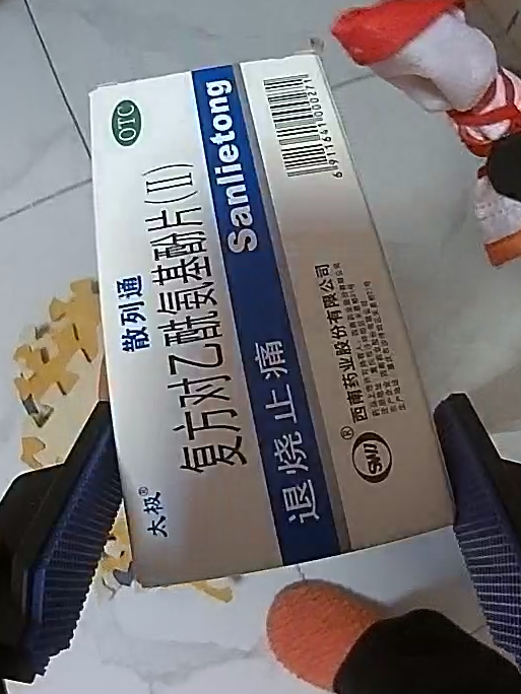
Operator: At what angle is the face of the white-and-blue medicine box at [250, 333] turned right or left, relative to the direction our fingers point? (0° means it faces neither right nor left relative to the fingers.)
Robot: 5 deg right
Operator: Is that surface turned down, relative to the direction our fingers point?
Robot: no
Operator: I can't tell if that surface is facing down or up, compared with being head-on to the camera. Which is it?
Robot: up
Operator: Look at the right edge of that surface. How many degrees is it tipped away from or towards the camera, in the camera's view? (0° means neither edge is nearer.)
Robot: 3 deg away from the camera
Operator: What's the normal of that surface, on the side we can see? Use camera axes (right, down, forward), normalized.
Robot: [0.06, -0.34, -0.94]
